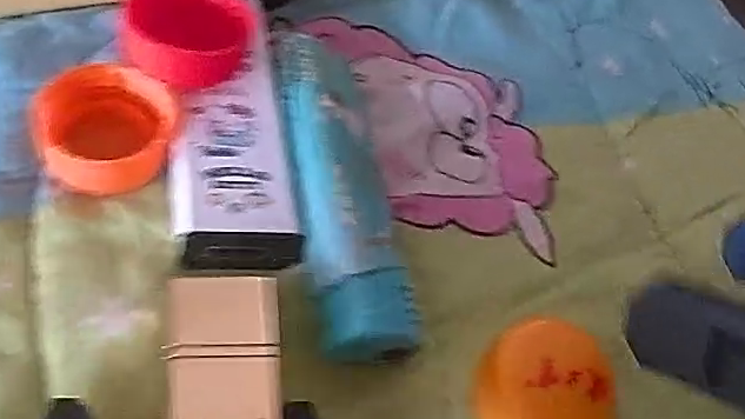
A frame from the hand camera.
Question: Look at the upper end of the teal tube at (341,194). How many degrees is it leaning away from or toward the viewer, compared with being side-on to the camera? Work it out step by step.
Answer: Ends: upper (305,25); lower (370,364)
Axis, lower to upper (right, down, forward): (-0.18, -0.83, 0.53)
Result: 36° away from the viewer

